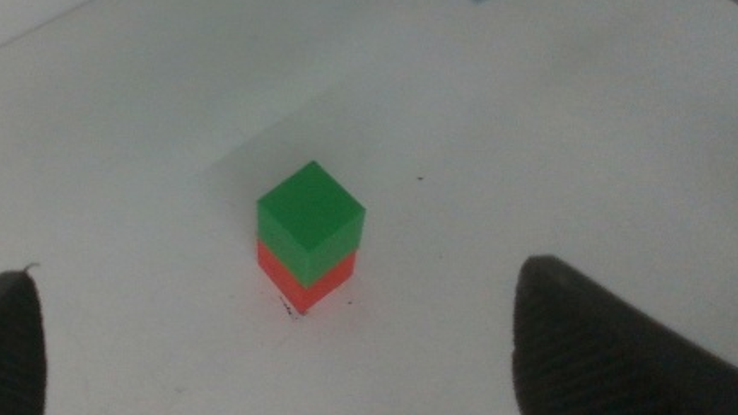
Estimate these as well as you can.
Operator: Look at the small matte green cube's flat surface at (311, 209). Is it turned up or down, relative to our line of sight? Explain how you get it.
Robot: Normal (right, down, forward): (0.09, -0.48, -0.87)
Result: Up.
